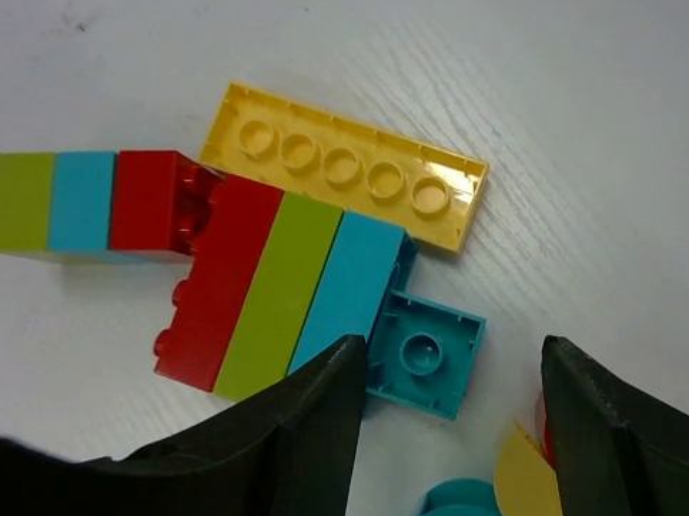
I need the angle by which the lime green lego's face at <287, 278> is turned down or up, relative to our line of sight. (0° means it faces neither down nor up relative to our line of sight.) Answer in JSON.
{"direction": "up", "degrees": 6}

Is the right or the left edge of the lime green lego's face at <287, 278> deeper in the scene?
left

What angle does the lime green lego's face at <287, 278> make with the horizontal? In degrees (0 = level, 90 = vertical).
3°

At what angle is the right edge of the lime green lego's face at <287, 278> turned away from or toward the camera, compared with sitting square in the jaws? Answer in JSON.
{"direction": "away", "degrees": 1}

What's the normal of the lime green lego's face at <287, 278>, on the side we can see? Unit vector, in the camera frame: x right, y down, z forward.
[-0.19, -0.13, -0.97]

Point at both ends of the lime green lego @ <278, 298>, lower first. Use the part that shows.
<240, 402> and <315, 198>

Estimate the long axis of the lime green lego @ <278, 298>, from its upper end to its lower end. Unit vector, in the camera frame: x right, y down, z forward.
[-0.34, 0.94, -0.04]

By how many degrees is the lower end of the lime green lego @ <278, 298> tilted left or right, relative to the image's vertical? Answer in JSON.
{"direction": "left", "degrees": 20}

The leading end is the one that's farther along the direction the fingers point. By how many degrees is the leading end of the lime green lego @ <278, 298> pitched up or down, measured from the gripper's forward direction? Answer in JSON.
{"direction": "up", "degrees": 35}

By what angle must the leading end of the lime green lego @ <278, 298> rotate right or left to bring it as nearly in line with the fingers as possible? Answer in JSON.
{"turn": "left", "degrees": 23}

